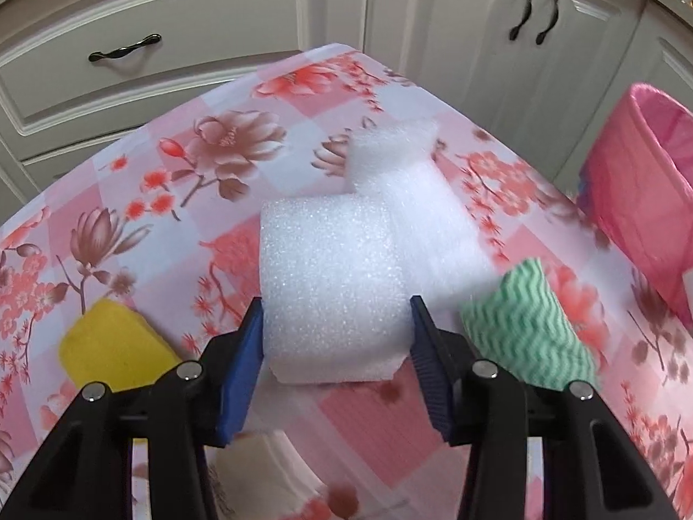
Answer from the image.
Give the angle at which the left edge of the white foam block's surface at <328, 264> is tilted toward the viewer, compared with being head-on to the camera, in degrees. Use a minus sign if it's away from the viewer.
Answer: 3
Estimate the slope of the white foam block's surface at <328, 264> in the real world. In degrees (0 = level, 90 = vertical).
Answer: 4°.
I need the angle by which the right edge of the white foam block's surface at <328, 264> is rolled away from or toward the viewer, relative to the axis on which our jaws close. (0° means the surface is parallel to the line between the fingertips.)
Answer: 3° away.
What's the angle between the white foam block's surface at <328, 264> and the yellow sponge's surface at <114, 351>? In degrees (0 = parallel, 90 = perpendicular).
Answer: 5°.
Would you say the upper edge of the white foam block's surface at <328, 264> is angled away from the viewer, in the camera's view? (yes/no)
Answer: Yes.
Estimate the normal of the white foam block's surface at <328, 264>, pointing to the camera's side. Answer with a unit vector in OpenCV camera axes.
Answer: x=0.10, y=-0.43, z=-0.90
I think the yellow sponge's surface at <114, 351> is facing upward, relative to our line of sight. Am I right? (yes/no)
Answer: Yes.
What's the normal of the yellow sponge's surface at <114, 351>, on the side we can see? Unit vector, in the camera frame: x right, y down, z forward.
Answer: x=0.10, y=-0.51, z=-0.85
